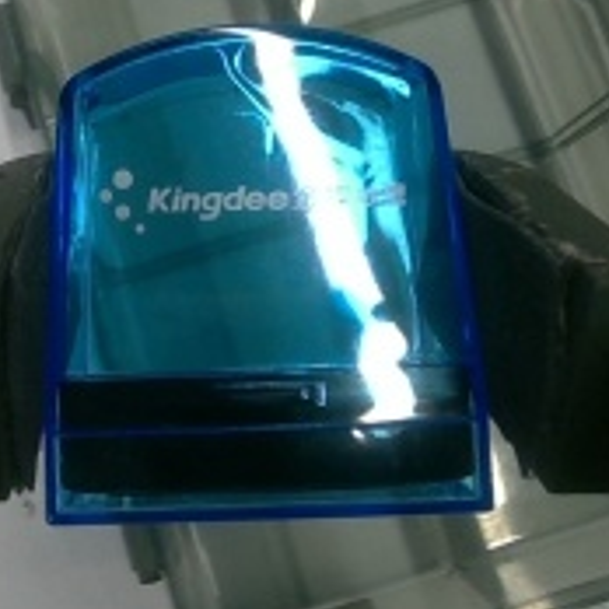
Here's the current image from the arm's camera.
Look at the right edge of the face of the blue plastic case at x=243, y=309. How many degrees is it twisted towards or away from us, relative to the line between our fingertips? towards by 1 deg
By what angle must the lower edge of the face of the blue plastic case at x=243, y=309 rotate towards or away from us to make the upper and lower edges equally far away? turn it away from us by 5 deg
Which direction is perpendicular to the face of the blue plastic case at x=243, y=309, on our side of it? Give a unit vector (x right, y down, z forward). [0.12, -0.10, -0.99]
